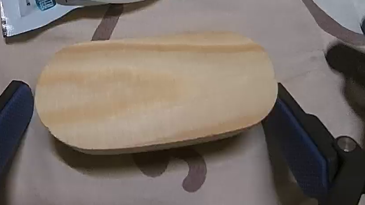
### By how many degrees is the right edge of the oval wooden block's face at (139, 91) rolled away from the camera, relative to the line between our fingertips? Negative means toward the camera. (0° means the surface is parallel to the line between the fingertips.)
4

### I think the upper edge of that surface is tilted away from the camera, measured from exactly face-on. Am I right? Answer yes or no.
yes

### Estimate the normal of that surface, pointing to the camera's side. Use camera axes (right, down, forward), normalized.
[0.20, -0.29, -0.94]

